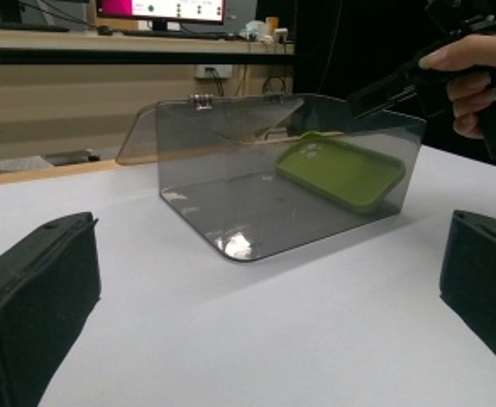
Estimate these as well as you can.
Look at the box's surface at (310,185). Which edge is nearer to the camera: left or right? The left edge.
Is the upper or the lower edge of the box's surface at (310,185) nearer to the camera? The upper edge.
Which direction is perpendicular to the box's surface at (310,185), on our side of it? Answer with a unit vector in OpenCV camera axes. [0.55, 0.39, -0.74]
